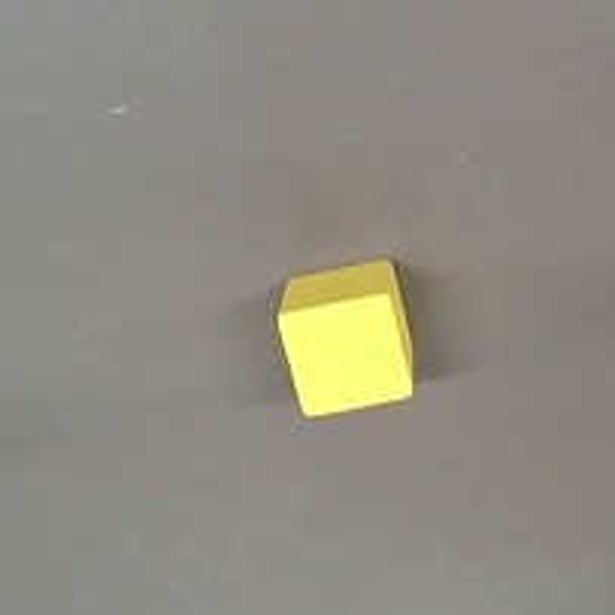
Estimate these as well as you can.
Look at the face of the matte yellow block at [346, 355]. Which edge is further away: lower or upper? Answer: the lower edge
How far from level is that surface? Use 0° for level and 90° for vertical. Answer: 4°
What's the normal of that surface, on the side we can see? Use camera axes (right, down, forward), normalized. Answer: (-0.15, 0.33, -0.93)
